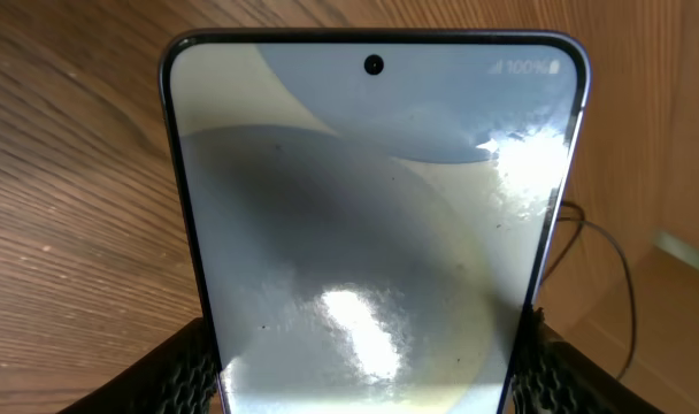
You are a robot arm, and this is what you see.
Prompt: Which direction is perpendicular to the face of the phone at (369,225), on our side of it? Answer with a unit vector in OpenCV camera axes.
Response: (-0.01, 0.39, -0.92)

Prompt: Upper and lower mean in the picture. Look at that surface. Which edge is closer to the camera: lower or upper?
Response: the upper edge

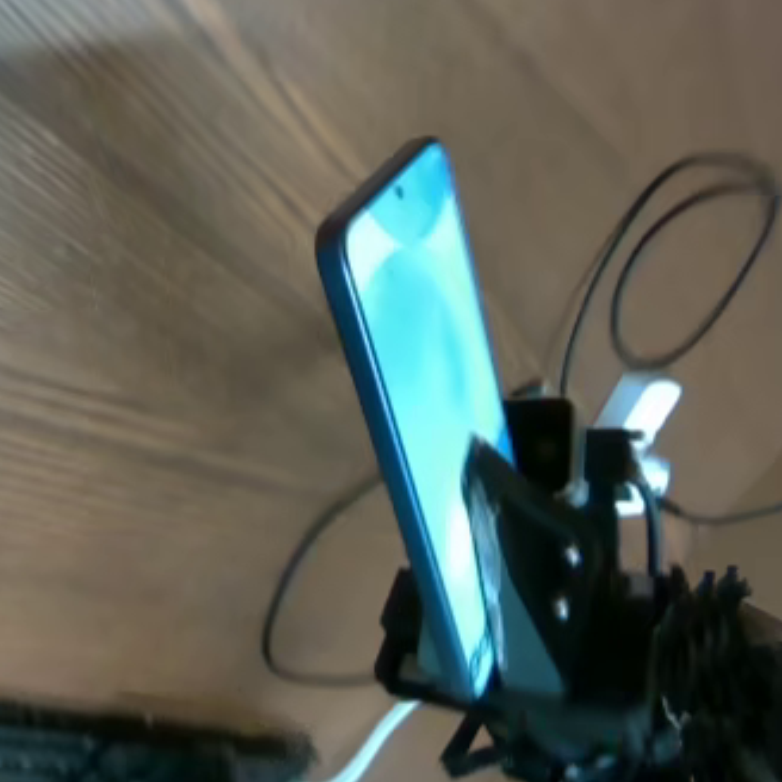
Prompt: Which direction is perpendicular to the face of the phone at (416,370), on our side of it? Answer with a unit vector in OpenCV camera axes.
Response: (0.86, 0.06, -0.51)

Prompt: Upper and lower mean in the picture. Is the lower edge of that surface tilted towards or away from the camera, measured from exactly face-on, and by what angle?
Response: away from the camera by 5 degrees

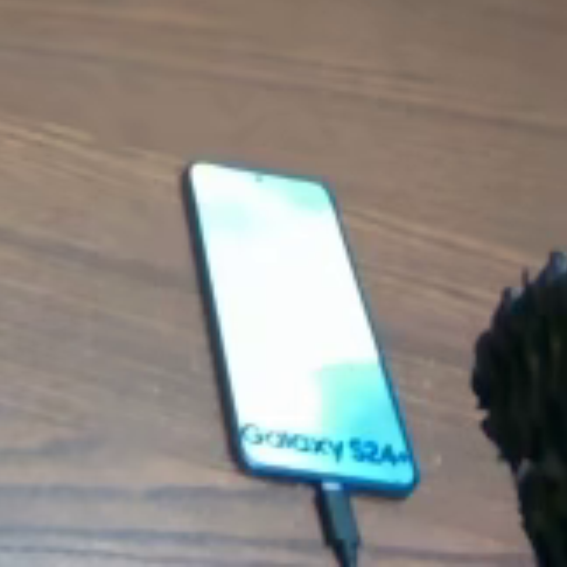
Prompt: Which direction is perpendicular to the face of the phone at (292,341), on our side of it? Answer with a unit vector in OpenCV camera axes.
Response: (0.40, -0.58, -0.70)

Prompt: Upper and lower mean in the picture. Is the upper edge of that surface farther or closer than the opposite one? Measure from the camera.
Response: farther

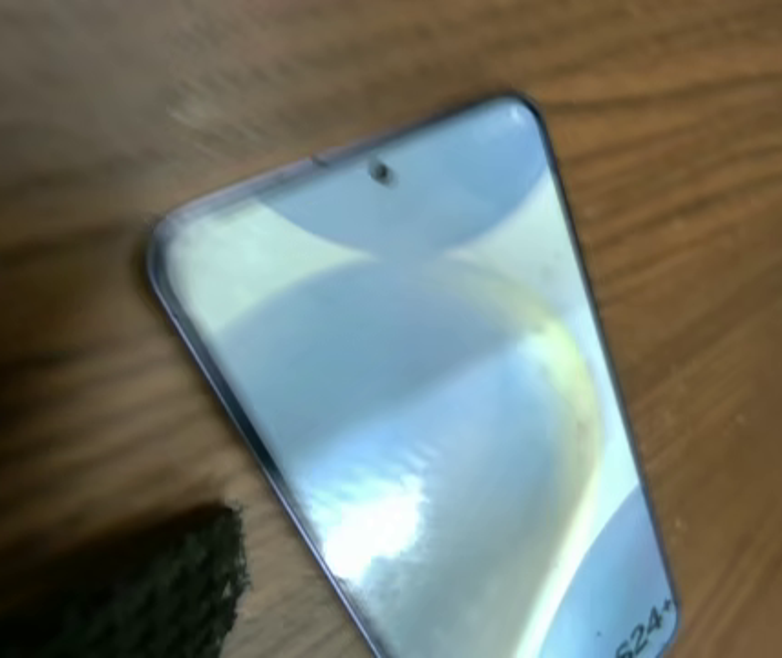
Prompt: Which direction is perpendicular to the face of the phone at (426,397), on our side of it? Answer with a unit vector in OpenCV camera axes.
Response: (0.44, 0.14, -0.89)

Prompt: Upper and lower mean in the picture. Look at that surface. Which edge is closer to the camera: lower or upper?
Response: the upper edge

